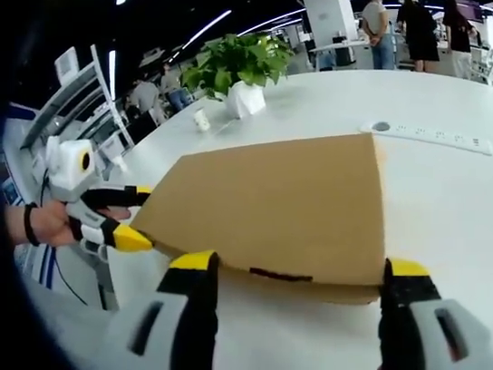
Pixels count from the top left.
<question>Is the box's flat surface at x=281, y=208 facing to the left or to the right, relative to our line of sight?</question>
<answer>To the left.</answer>
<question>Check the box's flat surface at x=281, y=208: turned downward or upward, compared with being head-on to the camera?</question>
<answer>Upward.</answer>
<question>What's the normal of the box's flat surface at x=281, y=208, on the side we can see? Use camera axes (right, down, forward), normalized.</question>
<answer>(-0.42, -0.70, -0.58)</answer>
